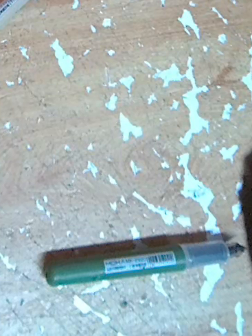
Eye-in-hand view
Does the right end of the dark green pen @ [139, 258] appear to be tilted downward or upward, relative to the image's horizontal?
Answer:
up
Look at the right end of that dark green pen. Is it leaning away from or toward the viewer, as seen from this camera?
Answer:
away
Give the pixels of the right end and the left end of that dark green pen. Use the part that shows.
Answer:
[241, 242] and [41, 272]
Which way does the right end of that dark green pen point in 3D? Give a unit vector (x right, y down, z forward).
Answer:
(0.85, -0.10, 0.52)
